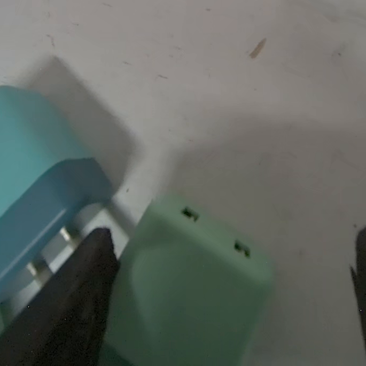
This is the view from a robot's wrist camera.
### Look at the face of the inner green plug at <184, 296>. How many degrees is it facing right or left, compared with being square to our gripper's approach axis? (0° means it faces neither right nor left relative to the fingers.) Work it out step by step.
Normal (right, down, forward): x=-0.18, y=0.04, z=-0.98
Fingers: x=0.10, y=-0.73, z=0.68
Result: Left by 4°.

